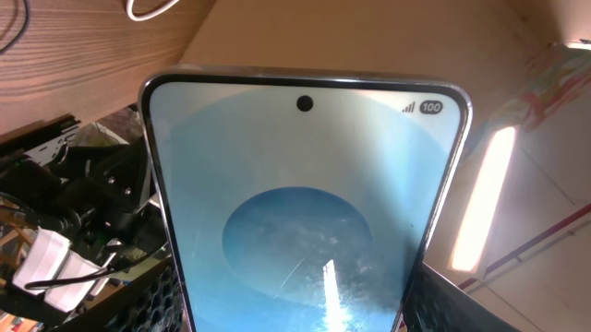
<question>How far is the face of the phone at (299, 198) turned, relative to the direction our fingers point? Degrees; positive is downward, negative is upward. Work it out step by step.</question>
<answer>Normal (right, down, forward): [-0.01, 0.42, -0.91]
Fingers: [0.00, -0.44, 0.90]
Result: -1</answer>
